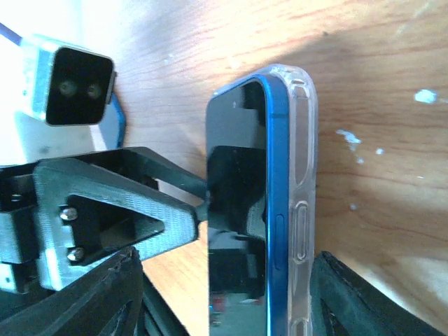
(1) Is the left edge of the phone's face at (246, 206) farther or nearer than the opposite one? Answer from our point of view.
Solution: farther
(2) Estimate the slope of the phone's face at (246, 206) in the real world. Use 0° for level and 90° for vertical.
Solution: 10 degrees
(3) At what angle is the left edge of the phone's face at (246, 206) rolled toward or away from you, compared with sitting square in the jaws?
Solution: 63 degrees away from me
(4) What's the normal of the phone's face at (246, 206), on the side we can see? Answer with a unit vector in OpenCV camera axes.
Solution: (-0.90, 0.03, -0.44)
